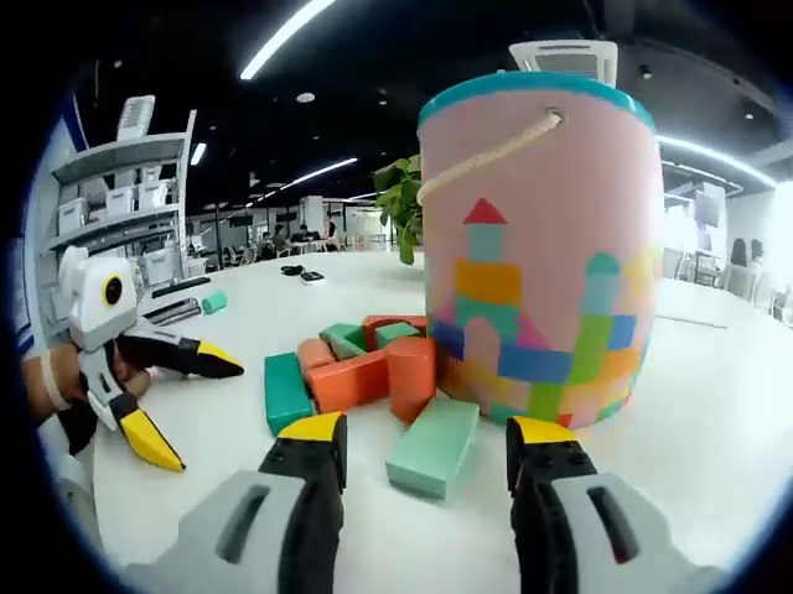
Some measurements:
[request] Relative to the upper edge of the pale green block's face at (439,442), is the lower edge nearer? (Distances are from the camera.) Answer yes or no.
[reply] yes
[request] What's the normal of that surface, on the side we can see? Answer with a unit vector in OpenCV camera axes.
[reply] (-0.02, -0.96, -0.29)
